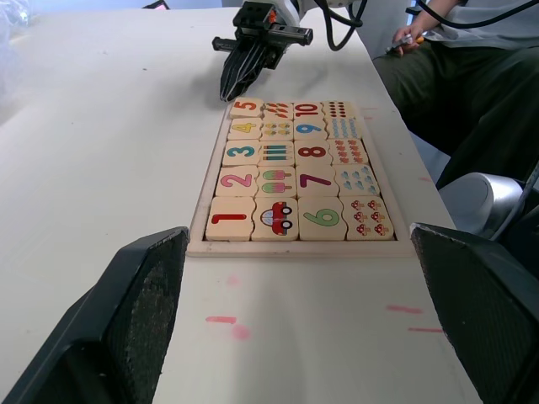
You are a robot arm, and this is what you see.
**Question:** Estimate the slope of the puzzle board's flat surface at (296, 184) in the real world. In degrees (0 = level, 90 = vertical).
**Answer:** 1°

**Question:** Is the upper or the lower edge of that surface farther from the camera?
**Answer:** Upper

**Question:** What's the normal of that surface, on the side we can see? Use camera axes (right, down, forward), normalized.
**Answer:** x=-0.03, y=-0.74, z=-0.67

